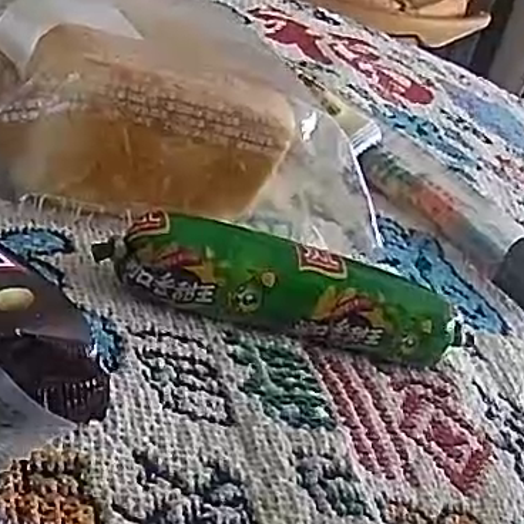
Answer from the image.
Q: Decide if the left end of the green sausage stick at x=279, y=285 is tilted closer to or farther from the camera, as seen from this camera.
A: closer to the camera
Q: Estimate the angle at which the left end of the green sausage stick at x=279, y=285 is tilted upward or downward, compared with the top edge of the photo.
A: upward by 14°
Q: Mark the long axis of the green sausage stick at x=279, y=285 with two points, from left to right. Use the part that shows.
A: x=91, y=246 and x=461, y=340
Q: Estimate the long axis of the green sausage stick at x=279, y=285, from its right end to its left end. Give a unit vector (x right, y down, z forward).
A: (-0.91, -0.18, -0.38)
